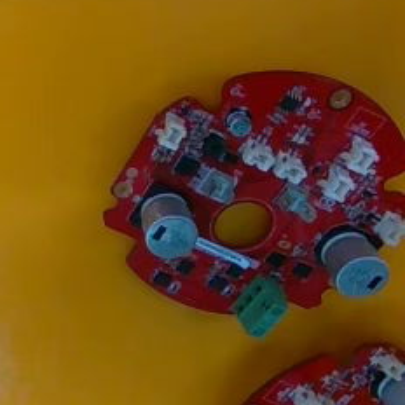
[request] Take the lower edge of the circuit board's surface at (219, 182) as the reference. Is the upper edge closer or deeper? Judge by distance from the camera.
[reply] closer
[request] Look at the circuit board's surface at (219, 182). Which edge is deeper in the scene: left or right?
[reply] the right edge
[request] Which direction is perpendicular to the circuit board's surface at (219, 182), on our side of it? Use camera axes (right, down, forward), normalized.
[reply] x=0.18, y=0.54, z=-0.82
